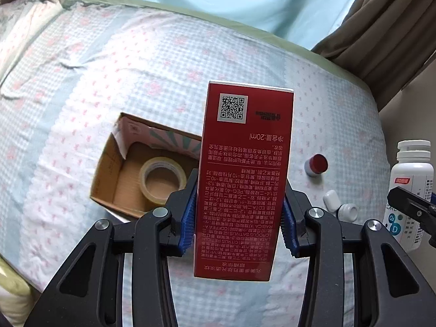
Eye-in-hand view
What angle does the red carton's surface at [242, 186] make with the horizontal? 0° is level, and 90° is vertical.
28°.
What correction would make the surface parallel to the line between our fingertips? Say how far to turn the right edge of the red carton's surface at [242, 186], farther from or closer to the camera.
Turn it closer to the camera by 2°.
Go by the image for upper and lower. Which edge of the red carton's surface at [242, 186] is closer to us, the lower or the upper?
Upper.
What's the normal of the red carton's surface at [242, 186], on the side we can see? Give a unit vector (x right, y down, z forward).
x=-0.06, y=0.11, z=-0.99
